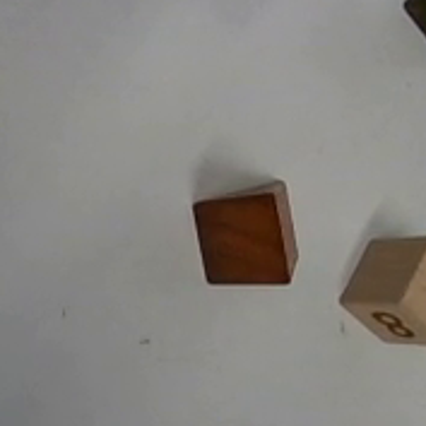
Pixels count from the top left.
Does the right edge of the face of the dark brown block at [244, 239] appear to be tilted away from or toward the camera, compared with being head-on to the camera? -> toward the camera
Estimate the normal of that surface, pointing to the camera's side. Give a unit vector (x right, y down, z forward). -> [-0.70, 0.21, -0.68]
